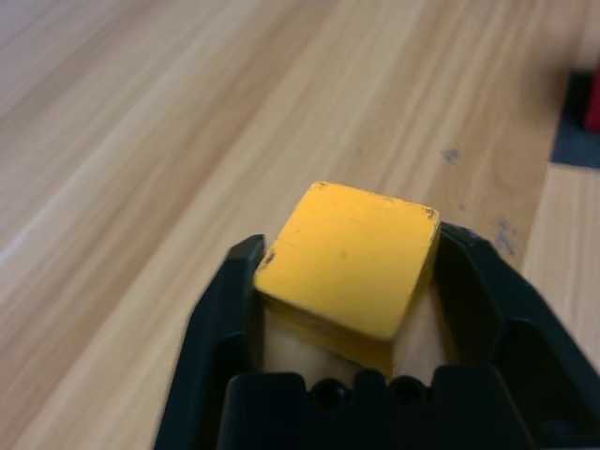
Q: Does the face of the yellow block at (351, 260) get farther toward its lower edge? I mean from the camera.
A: no
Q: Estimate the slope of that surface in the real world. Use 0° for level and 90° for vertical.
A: 8 degrees
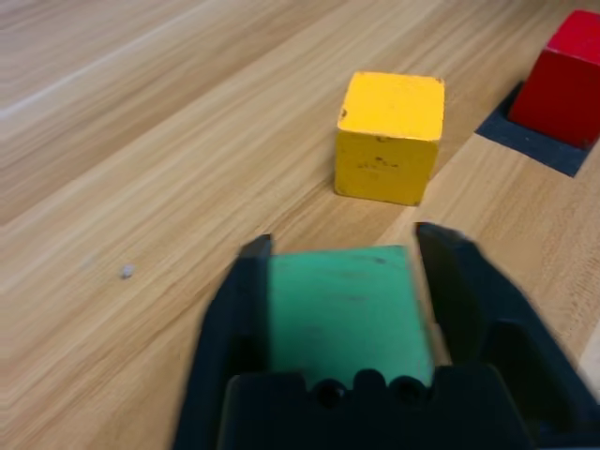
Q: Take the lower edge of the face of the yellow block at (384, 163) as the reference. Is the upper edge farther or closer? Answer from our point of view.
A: closer
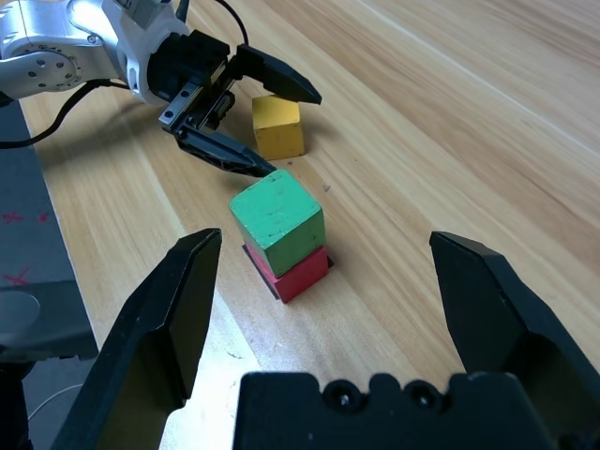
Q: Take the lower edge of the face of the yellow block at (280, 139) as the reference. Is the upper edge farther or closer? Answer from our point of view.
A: closer
